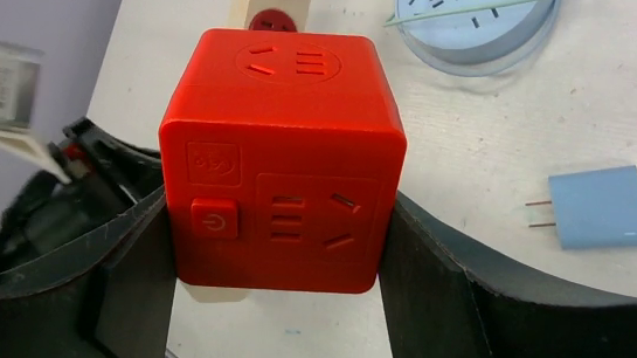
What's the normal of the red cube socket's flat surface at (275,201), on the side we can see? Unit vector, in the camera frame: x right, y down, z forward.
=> x=0.04, y=0.57, z=-0.82
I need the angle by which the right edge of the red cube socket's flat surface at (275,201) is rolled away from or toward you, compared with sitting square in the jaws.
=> Toward by 1 degree.
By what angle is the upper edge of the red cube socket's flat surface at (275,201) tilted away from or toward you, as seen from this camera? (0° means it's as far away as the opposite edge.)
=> Toward by 38 degrees.
